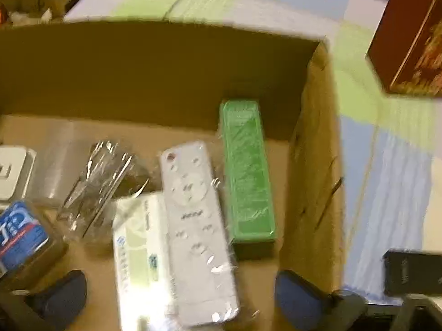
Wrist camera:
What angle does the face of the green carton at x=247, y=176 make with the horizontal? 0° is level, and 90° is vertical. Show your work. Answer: Normal (right, down, forward): (0.02, -0.48, -0.88)
Up: (0.04, -0.49, -0.87)
Result: 1°
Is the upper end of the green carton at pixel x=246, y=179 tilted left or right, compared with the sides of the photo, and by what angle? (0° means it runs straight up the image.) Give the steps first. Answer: Ends: upper x=235, y=99; lower x=254, y=260
Result: left by 7°
